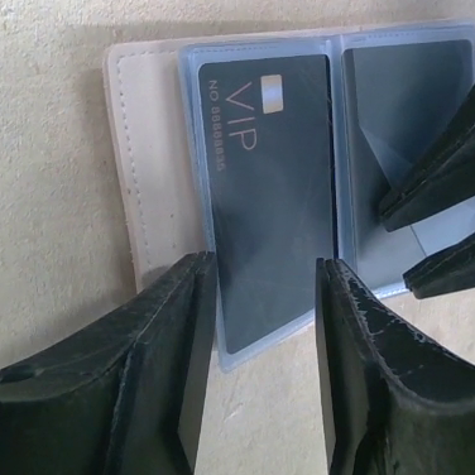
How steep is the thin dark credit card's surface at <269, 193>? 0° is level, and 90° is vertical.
6 degrees.
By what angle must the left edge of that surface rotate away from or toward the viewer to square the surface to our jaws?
Turn it away from the viewer by 38 degrees.
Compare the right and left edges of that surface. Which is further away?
Right.
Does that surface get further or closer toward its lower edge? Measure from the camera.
Further.
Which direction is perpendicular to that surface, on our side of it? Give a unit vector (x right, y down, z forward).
[0.54, 0.27, -0.79]
